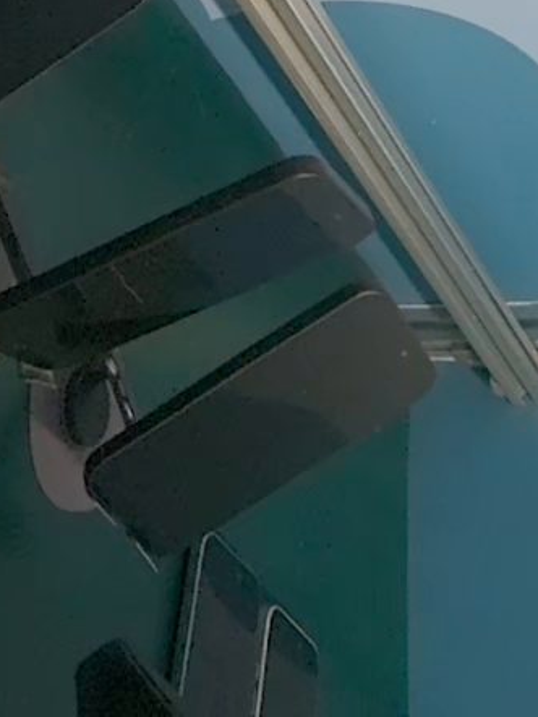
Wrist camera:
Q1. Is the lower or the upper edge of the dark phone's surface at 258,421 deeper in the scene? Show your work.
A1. Normal (right, down, forward): [0.32, 0.67, -0.66]
Result: lower

